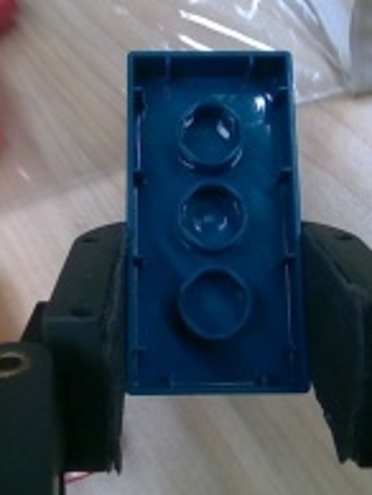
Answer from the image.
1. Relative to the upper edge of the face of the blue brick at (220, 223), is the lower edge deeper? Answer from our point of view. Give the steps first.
Normal (right, down, forward): [0.01, -0.17, -0.99]
Result: no
